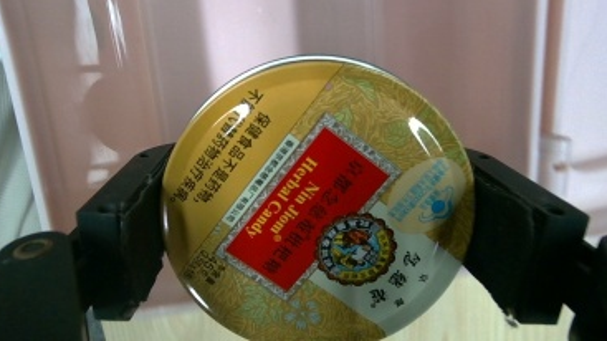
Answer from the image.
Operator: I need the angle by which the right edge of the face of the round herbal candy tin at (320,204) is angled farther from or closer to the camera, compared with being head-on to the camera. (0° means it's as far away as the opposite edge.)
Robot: farther by 6 degrees
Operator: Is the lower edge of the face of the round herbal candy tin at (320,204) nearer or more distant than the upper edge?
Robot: more distant
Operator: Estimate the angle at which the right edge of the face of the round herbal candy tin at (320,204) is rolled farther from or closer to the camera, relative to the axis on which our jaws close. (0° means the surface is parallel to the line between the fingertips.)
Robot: closer by 1 degree
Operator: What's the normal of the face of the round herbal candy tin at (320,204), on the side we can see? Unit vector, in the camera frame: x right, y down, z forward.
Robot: (0.06, 0.29, -0.96)
